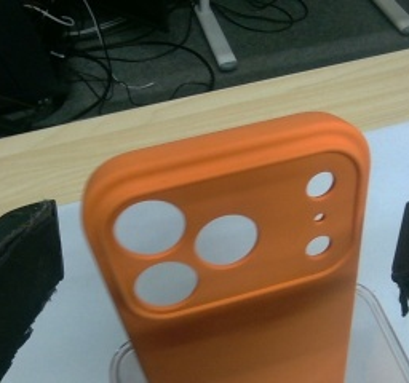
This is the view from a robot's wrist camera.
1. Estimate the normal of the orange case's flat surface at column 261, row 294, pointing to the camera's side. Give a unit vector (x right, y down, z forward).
(0.21, 0.45, -0.87)
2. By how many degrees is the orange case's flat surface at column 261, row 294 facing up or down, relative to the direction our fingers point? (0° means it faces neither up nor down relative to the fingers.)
8 degrees down
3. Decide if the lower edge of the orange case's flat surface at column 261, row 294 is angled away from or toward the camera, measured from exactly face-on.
Away
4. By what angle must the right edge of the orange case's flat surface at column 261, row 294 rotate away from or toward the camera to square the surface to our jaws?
Turn it 11 degrees toward the camera
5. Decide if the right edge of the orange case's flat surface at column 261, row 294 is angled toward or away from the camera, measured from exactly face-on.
Away
